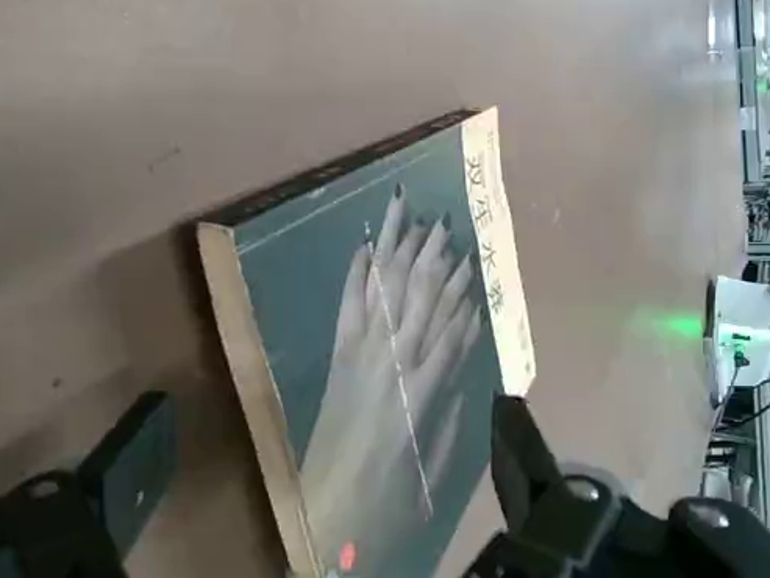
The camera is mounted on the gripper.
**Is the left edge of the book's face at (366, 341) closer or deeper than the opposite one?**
Closer.

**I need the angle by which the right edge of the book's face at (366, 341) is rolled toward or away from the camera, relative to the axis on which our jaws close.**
Away by 59°.

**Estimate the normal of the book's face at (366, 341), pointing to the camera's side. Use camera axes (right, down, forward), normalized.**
(0.86, 0.00, -0.51)

